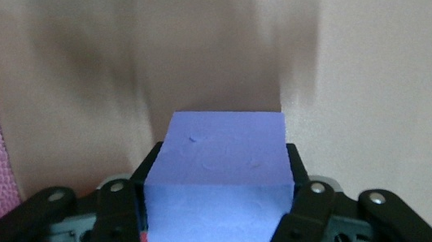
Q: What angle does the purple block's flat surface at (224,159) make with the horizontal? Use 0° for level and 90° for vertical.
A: 87 degrees
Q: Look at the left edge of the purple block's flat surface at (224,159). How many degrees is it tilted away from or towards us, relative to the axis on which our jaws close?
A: Towards us by 3 degrees
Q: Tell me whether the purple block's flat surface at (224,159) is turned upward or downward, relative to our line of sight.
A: Upward
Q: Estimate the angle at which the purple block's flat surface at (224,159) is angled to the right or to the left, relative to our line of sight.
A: 0 degrees
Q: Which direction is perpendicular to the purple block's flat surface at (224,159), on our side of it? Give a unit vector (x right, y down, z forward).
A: x=-0.01, y=-0.86, z=-0.51
